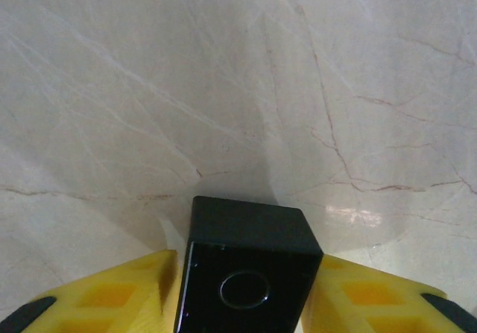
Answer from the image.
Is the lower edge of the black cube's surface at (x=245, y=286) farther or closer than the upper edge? Farther.
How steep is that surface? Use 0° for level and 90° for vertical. 4°.
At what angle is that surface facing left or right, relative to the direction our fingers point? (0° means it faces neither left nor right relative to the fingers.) Right by 2°.
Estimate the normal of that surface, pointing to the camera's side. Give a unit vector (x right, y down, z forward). x=0.05, y=0.36, z=-0.93
